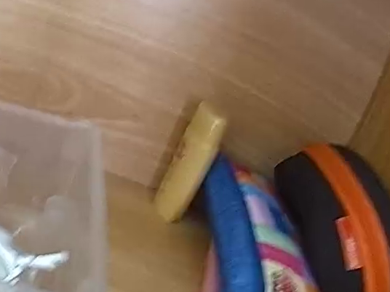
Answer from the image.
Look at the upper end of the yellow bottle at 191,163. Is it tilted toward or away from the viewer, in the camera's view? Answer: toward
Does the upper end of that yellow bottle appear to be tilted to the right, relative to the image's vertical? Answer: yes
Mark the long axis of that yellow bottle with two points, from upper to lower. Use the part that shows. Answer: 215,106 and 164,219
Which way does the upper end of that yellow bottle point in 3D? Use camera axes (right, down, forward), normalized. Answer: [0.42, -0.86, -0.29]
